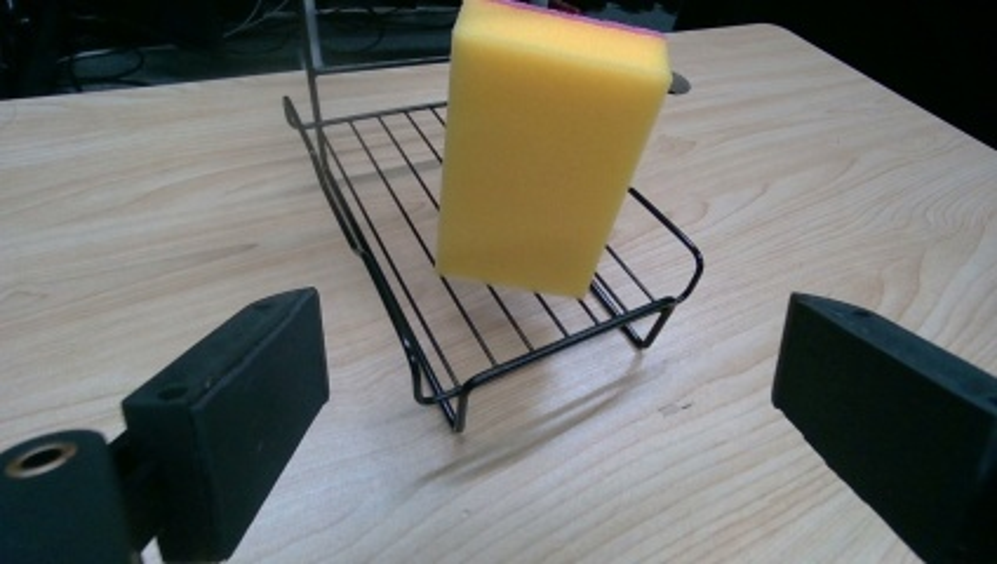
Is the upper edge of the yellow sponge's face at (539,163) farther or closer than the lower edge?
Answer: closer
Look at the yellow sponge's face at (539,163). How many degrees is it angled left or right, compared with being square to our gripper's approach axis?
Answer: 6 degrees left
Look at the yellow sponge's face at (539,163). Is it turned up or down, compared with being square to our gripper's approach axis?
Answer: down
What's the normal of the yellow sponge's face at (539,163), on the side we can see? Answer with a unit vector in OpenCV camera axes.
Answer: [-0.09, 0.71, -0.70]
